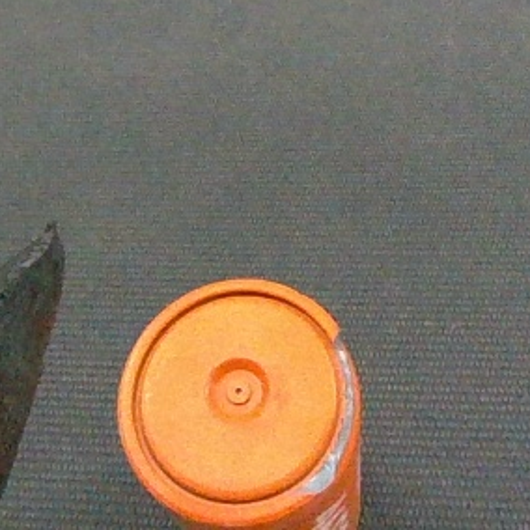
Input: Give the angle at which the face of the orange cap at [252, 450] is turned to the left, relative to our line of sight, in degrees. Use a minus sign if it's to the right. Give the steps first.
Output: Normal (right, down, forward): x=-0.07, y=-0.50, z=-0.86
Result: 5
